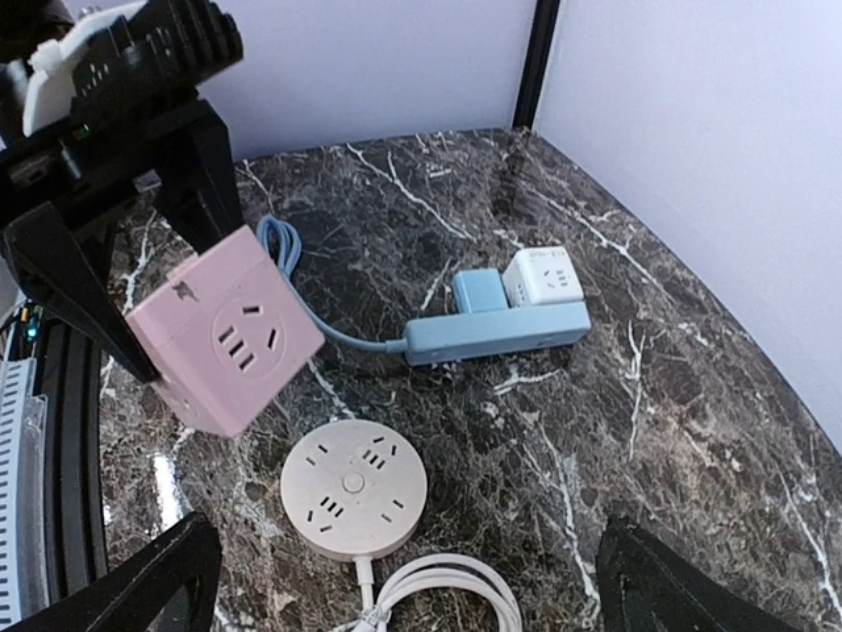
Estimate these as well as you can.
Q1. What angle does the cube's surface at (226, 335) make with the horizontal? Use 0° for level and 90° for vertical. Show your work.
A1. Normal (right, down, forward): x=0.74, y=-0.13, z=-0.66
Up: x=0.10, y=-0.67, z=-0.74
Result: 49°.

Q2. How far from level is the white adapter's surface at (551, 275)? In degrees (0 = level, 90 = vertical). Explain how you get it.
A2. Normal (right, down, forward): x=0.14, y=-0.43, z=-0.89
Up: x=0.10, y=-0.67, z=-0.74
Result: 17°.

